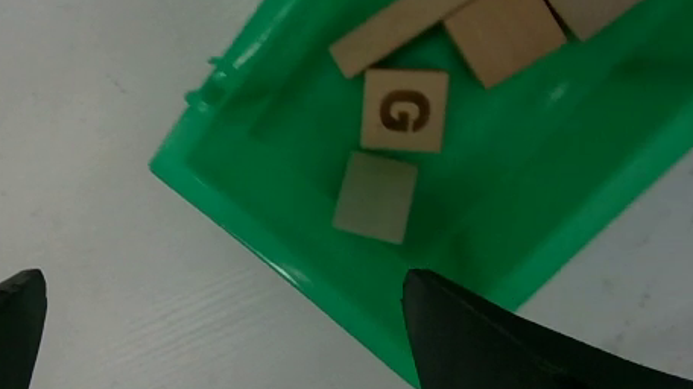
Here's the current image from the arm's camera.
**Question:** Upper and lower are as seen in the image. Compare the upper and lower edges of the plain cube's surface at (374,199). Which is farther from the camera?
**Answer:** Upper.

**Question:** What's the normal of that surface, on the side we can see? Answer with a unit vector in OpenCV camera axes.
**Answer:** (-0.01, -0.30, -0.95)

